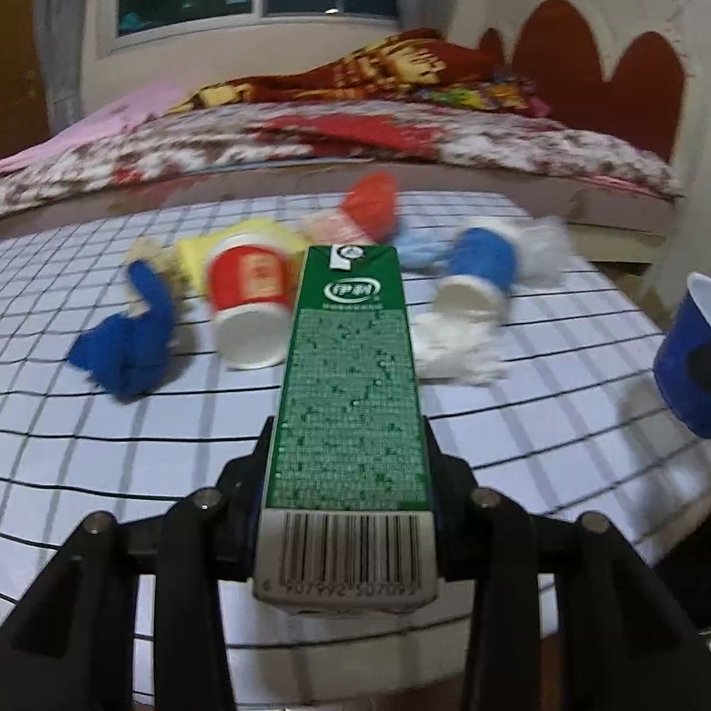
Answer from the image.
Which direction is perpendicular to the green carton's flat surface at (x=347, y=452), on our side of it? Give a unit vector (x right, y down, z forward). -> [0.02, -0.68, -0.74]
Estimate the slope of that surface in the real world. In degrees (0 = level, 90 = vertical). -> 5 deg
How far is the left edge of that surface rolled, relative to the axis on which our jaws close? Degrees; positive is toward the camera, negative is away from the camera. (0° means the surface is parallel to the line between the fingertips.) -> -1
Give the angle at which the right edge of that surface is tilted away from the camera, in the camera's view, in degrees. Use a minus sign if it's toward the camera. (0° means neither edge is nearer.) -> 0
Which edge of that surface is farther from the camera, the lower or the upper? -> upper
